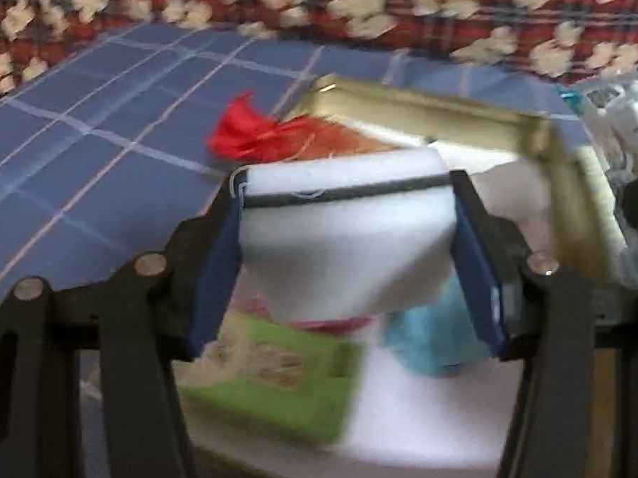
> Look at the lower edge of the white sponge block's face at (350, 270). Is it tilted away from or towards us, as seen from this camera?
Away
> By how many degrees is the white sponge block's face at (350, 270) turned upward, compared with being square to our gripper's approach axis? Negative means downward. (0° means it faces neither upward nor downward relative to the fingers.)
-14
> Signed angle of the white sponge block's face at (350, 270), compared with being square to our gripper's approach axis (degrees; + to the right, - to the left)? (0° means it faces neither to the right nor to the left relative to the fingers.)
5
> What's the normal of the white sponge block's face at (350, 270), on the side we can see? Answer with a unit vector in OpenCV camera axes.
x=0.04, y=0.78, z=-0.62
